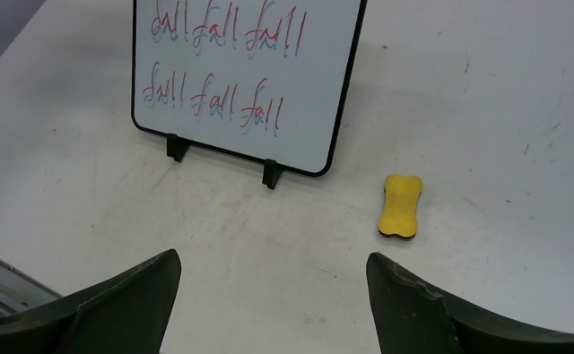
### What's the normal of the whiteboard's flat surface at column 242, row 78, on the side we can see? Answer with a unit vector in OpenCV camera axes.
x=-0.40, y=0.16, z=-0.90

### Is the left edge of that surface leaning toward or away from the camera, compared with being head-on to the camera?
Away

